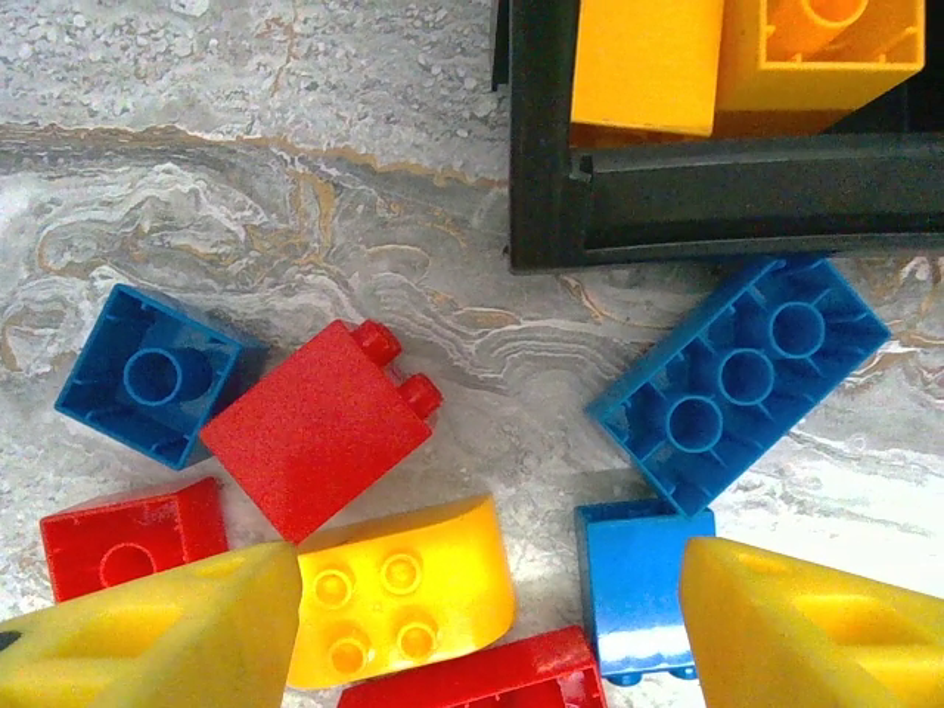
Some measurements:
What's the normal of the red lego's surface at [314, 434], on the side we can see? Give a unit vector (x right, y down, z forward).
x=0.00, y=0.01, z=-1.00
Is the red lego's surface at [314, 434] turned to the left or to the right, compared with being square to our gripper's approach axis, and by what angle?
2° right
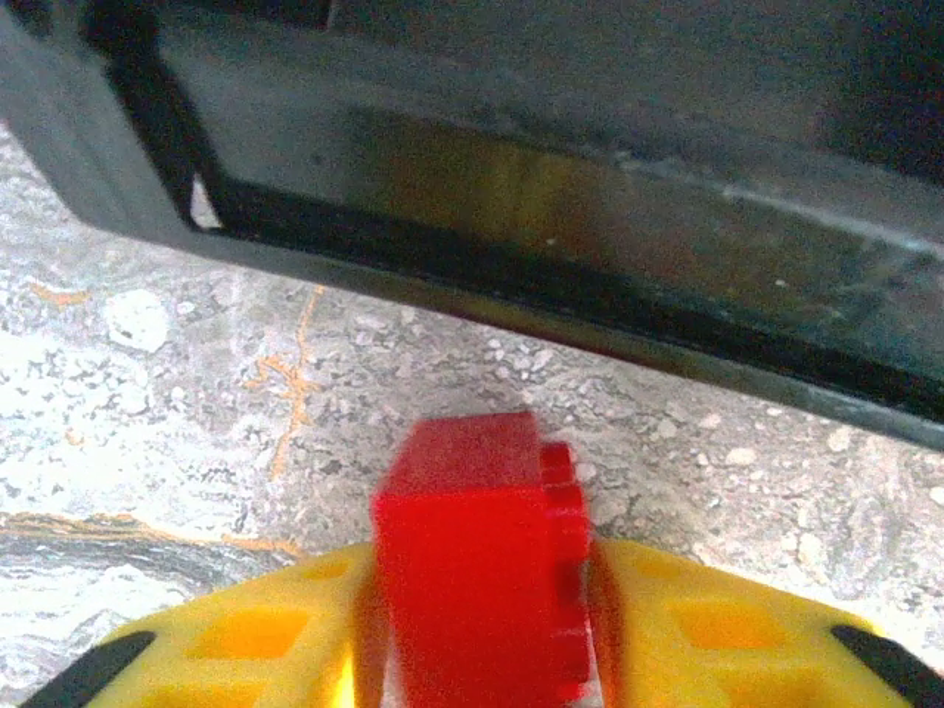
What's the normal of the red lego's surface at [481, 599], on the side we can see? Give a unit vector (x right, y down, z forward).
x=-0.08, y=0.26, z=-0.96
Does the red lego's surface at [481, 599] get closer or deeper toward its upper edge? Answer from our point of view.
Closer
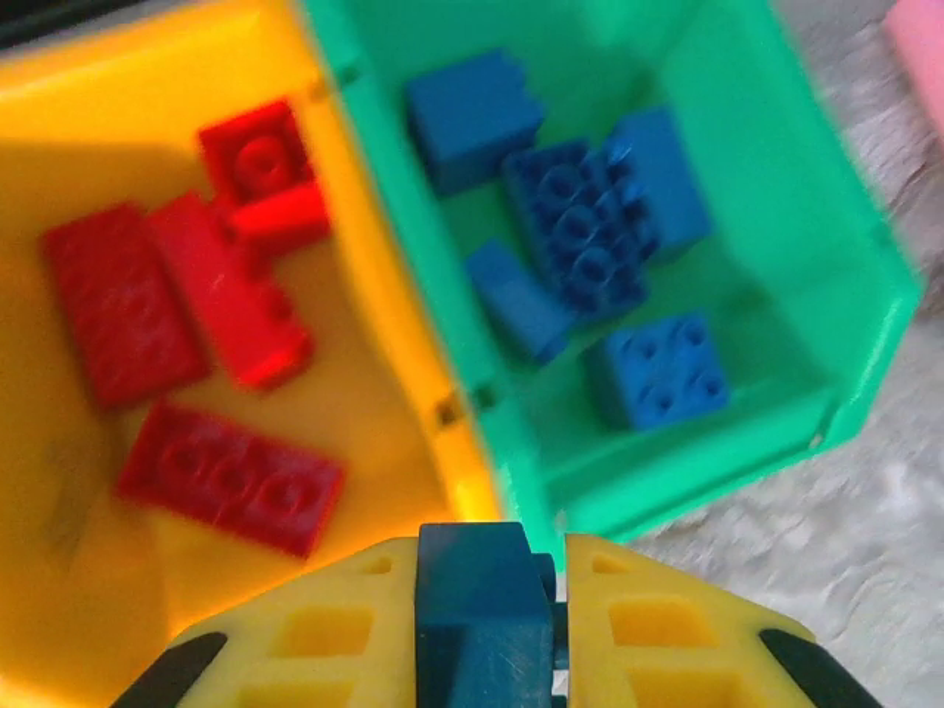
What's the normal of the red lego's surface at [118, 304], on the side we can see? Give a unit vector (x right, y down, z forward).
x=0.06, y=-0.13, z=-0.99
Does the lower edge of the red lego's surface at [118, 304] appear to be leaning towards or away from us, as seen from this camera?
Towards
